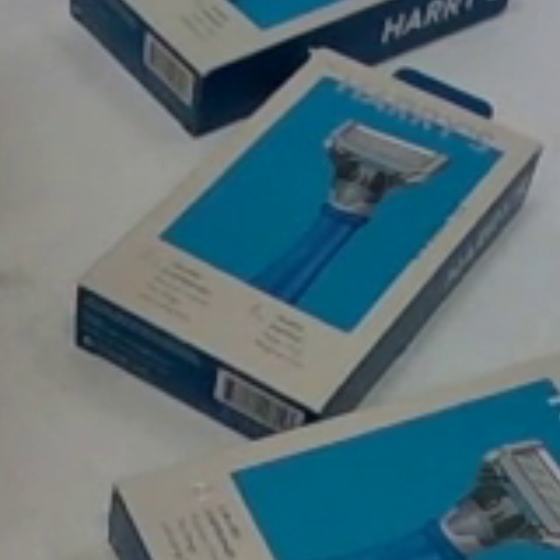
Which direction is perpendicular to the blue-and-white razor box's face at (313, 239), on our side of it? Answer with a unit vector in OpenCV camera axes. x=0.11, y=-0.73, z=-0.68
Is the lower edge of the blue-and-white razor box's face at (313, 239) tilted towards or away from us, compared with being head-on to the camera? Towards us
